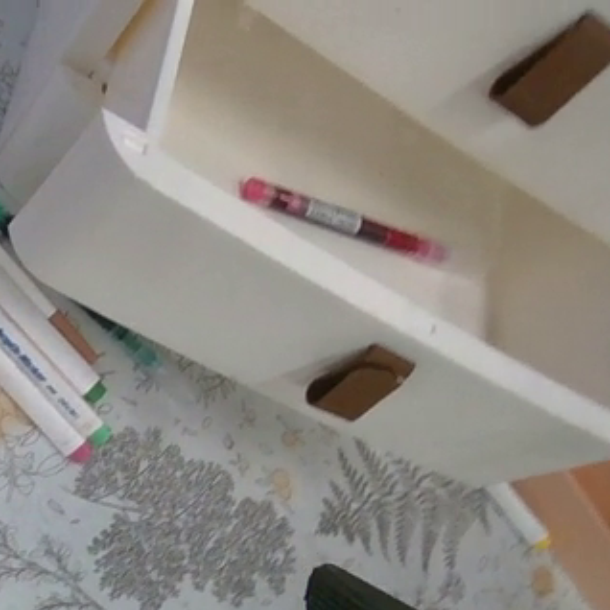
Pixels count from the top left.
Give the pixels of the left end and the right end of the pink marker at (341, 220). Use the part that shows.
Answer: (240, 184) and (445, 257)
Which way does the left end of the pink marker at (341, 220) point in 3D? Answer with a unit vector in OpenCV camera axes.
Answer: x=-0.77, y=-0.25, z=-0.59
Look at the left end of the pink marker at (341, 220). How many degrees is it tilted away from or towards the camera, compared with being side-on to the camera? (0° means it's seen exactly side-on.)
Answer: 37 degrees towards
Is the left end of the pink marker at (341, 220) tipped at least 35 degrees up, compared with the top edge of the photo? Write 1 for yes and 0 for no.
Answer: 0
